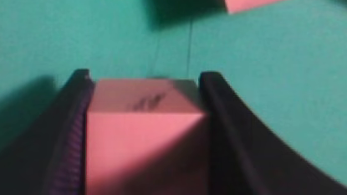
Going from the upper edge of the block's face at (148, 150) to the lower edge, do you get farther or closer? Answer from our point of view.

farther

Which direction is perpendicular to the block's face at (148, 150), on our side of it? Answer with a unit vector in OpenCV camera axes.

x=0.04, y=0.34, z=-0.94

